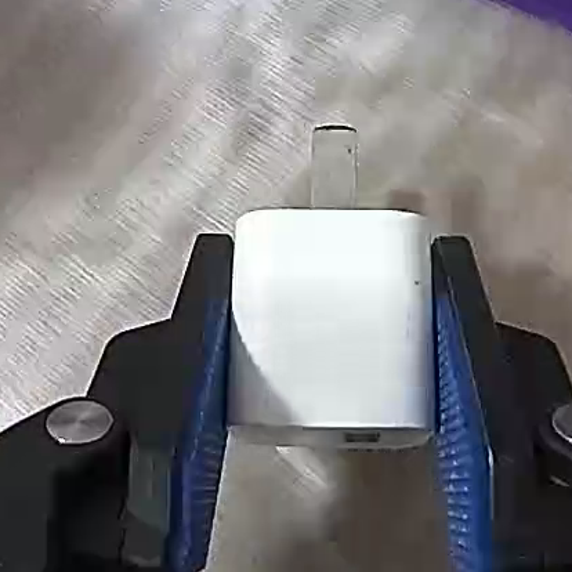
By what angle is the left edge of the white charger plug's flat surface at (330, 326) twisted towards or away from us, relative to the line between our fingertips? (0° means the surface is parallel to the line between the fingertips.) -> Away by 5°
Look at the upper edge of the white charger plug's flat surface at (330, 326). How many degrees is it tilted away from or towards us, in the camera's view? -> Away by 10°
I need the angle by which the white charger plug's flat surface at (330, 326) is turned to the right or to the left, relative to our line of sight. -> Left by 5°
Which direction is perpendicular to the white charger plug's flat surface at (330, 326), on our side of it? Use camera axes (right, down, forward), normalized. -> [-0.14, -0.21, -0.97]
